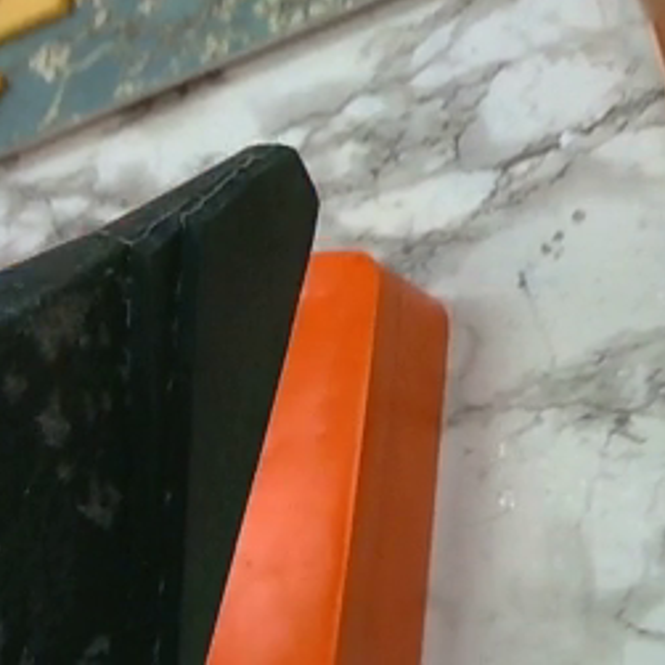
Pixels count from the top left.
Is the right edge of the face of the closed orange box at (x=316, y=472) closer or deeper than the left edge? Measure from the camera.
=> Closer
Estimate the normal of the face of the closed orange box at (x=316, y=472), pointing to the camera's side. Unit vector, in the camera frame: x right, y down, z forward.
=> (-0.46, -0.23, -0.86)
